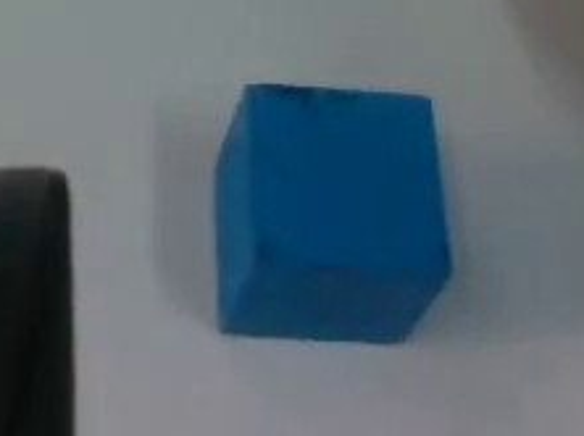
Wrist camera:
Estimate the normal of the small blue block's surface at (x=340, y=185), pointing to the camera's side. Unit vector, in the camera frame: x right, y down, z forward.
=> x=0.16, y=-0.40, z=-0.90
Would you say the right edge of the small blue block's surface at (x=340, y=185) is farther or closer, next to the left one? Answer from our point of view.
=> farther
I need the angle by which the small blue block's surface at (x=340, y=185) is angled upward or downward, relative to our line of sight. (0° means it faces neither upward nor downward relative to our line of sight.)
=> up by 25°
